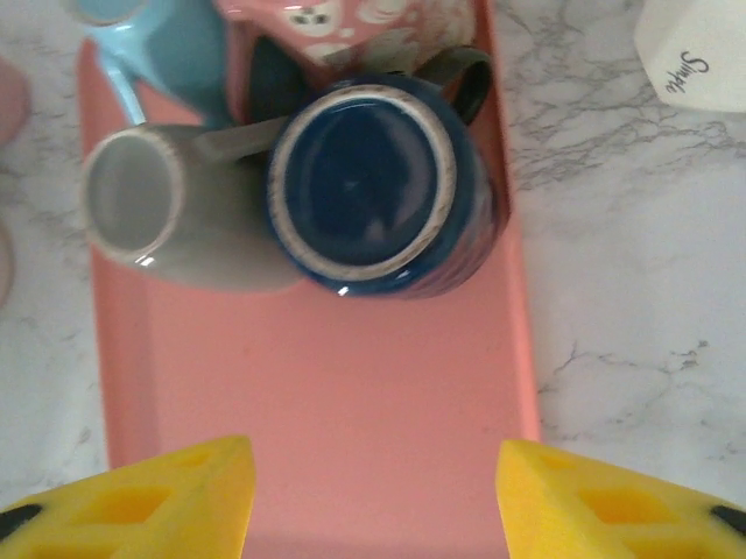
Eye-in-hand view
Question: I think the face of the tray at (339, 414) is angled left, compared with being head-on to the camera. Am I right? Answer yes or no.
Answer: Yes

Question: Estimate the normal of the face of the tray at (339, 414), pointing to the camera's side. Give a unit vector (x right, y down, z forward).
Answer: (-0.32, 0.00, -0.95)

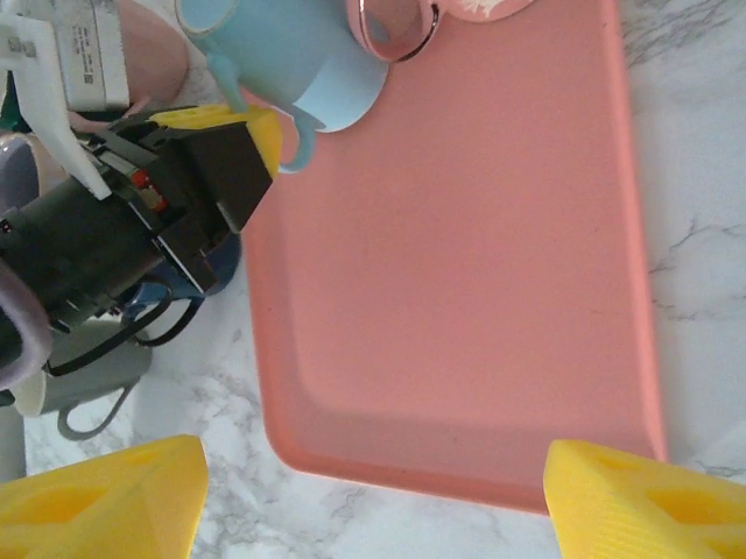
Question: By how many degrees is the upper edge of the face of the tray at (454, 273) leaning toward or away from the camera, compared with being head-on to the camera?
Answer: Toward by 2°

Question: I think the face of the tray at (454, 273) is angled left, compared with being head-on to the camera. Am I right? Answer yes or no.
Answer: Yes

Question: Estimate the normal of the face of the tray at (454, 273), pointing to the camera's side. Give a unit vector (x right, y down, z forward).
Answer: (-0.55, 0.05, -0.83)

